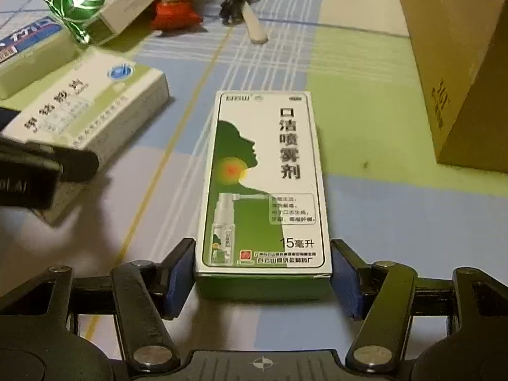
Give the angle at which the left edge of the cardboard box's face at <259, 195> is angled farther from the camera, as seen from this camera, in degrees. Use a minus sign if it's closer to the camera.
2
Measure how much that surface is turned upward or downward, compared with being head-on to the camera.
Up by 36 degrees.
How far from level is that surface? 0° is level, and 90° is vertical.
2 degrees.
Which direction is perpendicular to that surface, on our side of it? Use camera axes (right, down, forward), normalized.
(-0.04, -0.59, -0.80)
